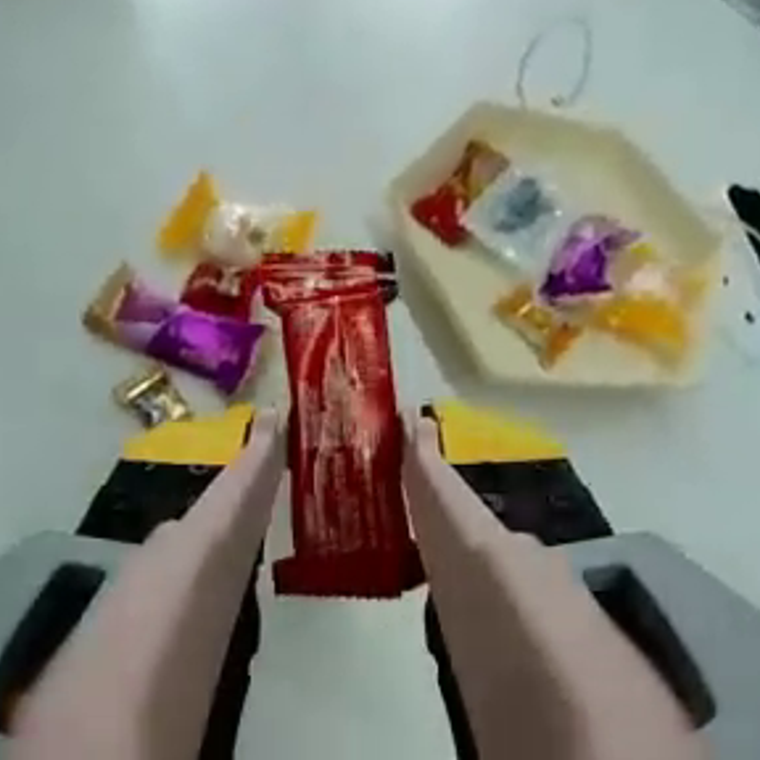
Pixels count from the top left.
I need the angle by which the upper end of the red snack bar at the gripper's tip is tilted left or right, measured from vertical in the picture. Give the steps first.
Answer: Ends: upper [335, 265]; lower [352, 599]
Result: left by 3°
